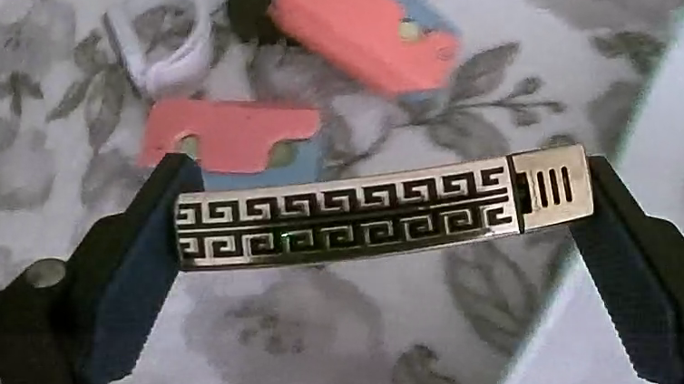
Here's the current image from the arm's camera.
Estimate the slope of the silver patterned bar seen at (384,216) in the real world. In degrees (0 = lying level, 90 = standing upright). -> 5°.
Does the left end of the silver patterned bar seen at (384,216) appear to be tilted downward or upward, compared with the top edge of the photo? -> Down.
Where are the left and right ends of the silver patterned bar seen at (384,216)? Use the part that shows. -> (176,237) and (589,175)
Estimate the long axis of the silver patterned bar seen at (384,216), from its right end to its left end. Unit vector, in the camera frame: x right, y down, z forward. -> (-0.99, 0.14, 0.04)
